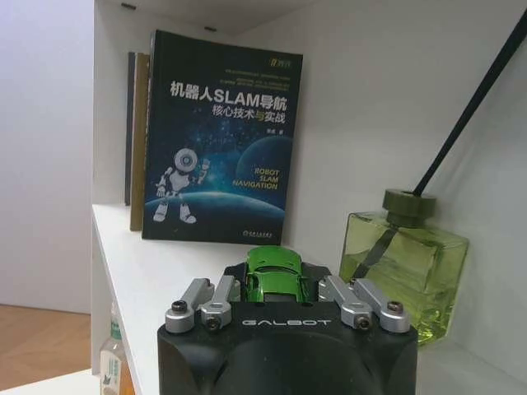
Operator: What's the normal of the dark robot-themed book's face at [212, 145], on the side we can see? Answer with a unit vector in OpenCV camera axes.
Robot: (0.17, 0.20, -0.96)
